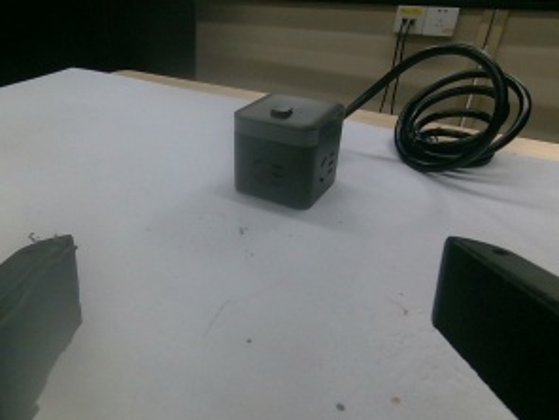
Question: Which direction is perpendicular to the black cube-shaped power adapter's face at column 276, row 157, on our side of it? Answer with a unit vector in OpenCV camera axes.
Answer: (-0.43, 0.44, -0.79)

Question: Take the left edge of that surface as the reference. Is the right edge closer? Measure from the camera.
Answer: yes

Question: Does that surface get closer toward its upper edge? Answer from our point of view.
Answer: yes

